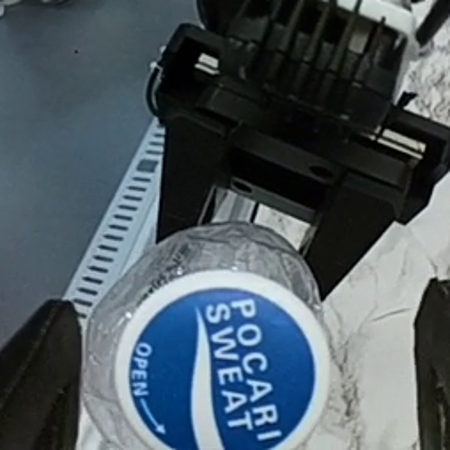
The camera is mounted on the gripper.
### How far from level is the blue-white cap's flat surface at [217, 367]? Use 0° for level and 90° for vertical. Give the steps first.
Normal (right, down, forward): (0.08, -0.09, -0.99)
Up: (-0.17, -0.56, -0.81)
Result: 33°.

